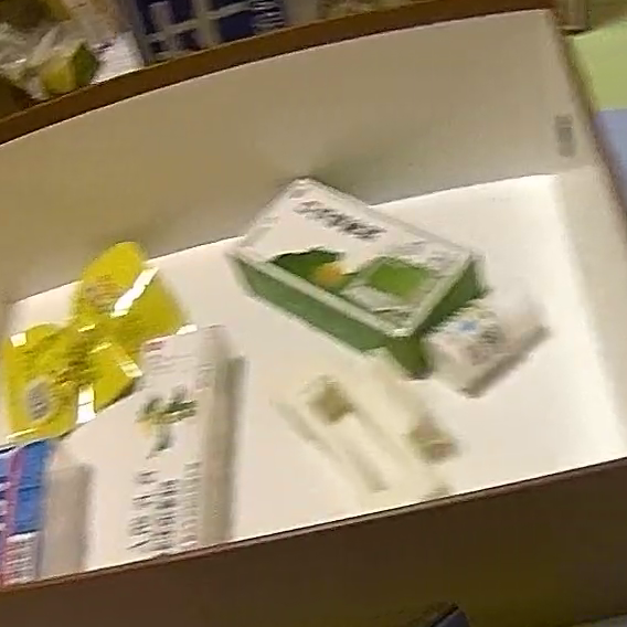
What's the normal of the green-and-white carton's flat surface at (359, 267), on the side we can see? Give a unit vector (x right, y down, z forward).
x=-0.29, y=-0.61, z=-0.74
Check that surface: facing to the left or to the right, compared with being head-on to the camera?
Left.
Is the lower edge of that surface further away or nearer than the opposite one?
Nearer.
